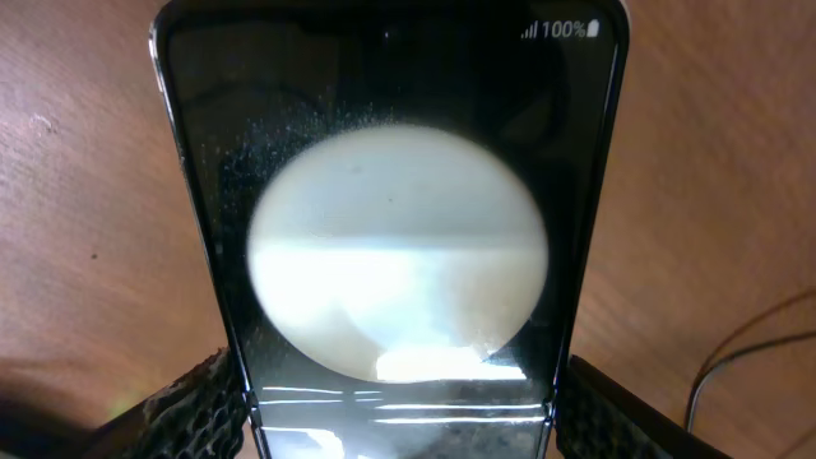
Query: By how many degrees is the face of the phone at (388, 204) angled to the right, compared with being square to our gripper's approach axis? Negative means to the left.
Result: -1
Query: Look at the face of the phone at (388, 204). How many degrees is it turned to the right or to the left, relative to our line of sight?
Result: left by 4 degrees
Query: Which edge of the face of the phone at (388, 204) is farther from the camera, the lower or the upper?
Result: lower
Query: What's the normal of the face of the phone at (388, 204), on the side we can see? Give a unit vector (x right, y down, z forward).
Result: x=-0.02, y=0.39, z=-0.92
